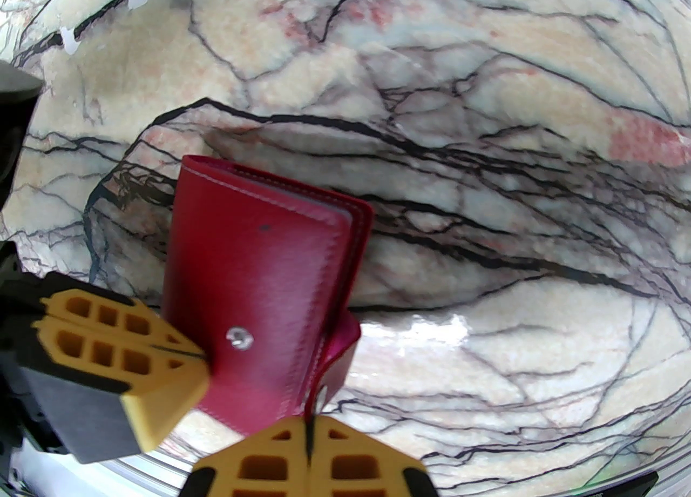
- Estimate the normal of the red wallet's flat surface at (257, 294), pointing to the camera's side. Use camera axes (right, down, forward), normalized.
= x=-0.33, y=0.20, z=-0.92
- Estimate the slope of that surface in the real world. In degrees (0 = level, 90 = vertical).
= 11°
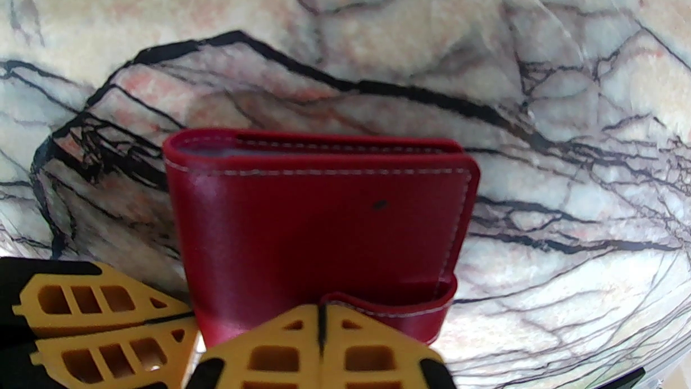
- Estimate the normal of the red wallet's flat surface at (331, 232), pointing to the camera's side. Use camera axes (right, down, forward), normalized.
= x=0.11, y=0.48, z=-0.87
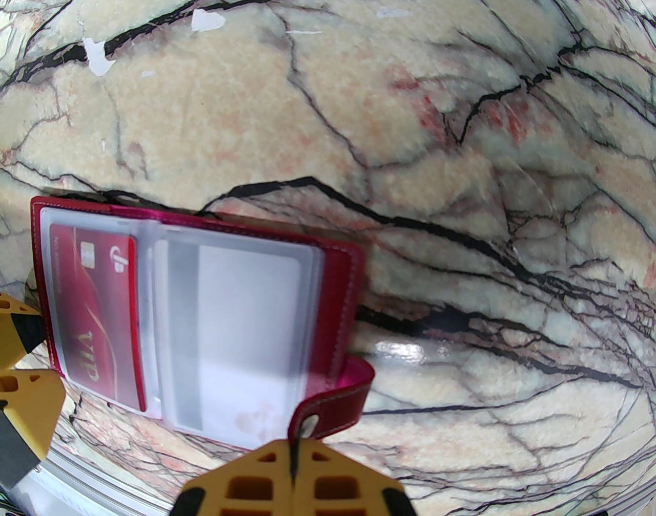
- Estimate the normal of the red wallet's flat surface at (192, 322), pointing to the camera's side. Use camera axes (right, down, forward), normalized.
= x=-0.06, y=0.22, z=-0.97
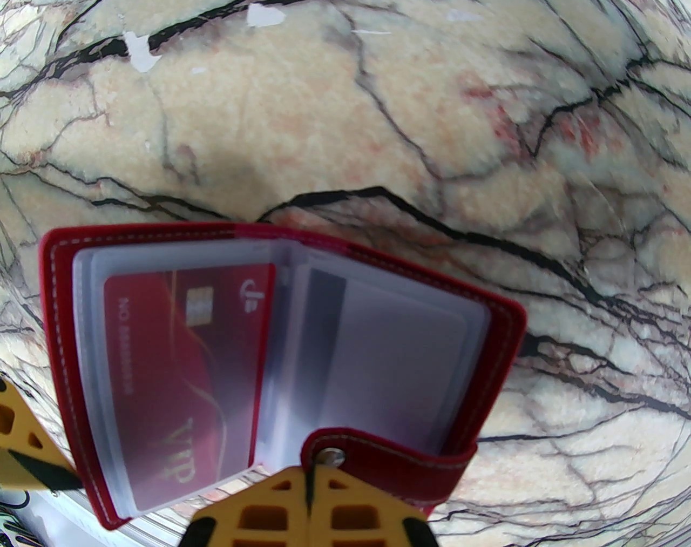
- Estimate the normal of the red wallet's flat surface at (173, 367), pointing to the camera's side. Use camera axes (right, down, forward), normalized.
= x=0.77, y=0.27, z=-0.57
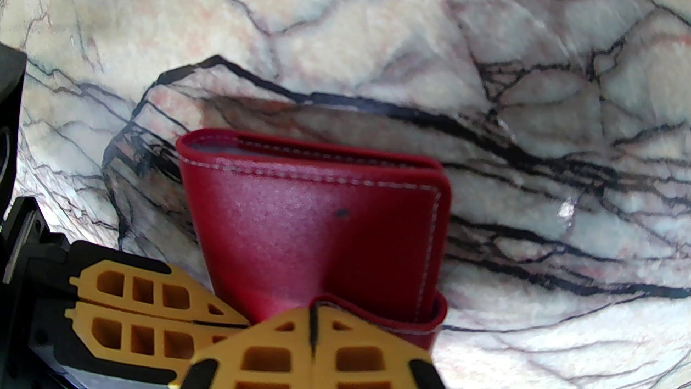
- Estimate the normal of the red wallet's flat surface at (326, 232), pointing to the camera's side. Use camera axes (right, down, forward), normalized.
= x=-0.23, y=0.50, z=-0.84
